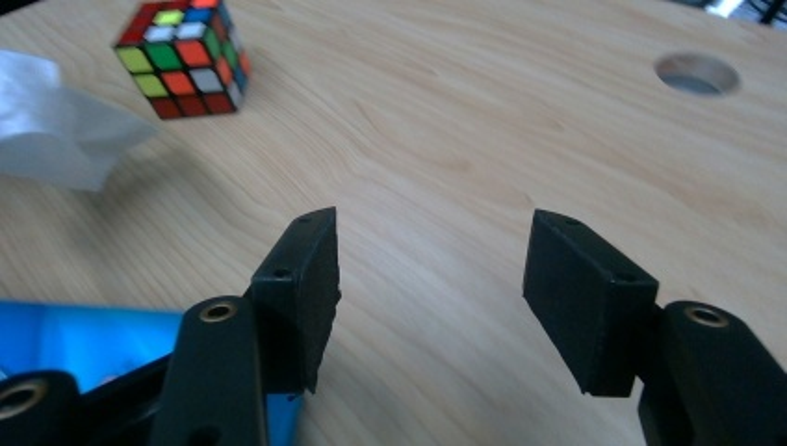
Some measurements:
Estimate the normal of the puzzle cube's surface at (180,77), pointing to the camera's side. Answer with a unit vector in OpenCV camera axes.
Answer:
[0.05, 0.80, -0.59]
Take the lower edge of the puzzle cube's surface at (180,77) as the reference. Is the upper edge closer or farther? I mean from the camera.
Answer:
closer
